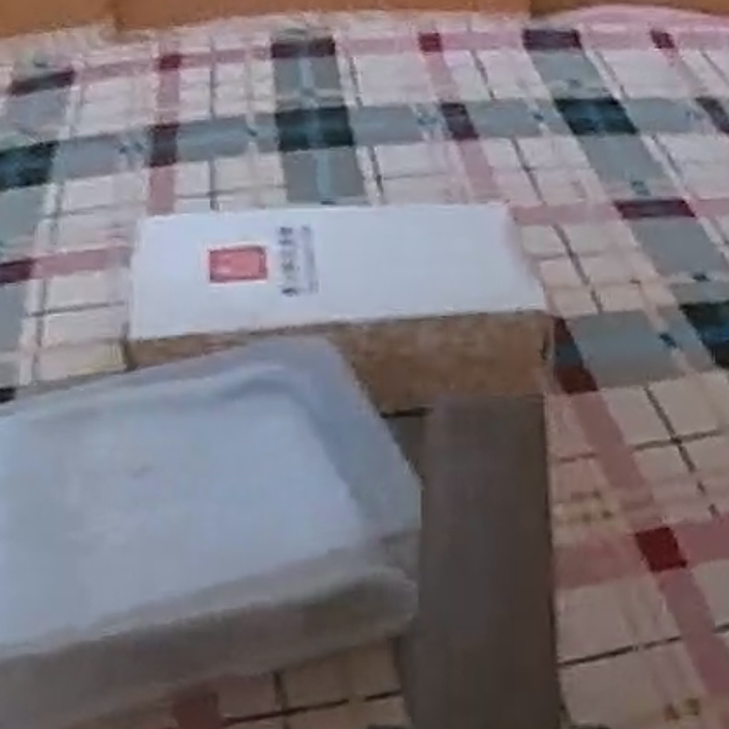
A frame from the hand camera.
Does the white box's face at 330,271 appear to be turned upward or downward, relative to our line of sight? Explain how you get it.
Normal (right, down, forward): [0.02, -0.76, -0.65]
Result: Upward
